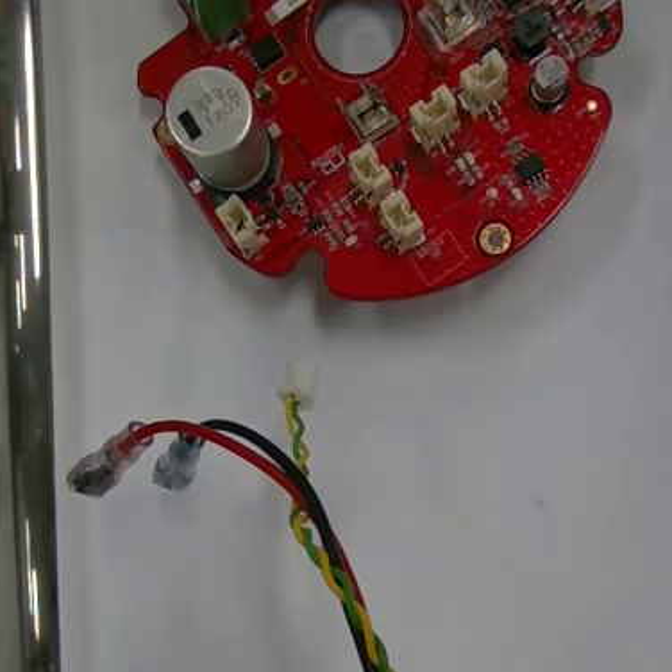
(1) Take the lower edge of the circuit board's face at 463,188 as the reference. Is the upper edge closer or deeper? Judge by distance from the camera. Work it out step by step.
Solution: Normal (right, down, forward): (-0.15, -0.24, -0.96)
Result: Deeper
